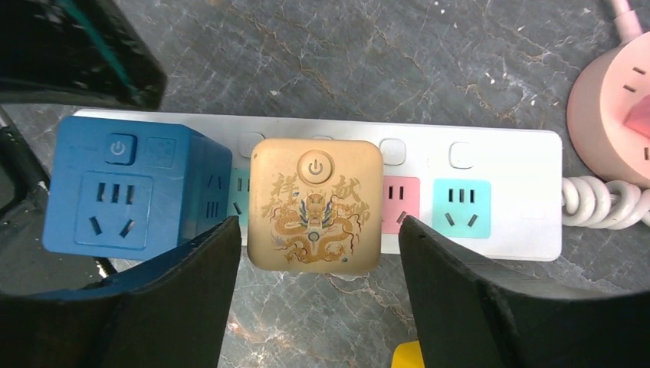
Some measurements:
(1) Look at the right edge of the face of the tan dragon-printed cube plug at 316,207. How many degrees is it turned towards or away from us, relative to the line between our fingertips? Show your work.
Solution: Normal (right, down, forward): [-0.01, -0.04, -1.00]
Line between the fingertips: [1.00, 0.00, 0.00]
Result: towards by 1 degree
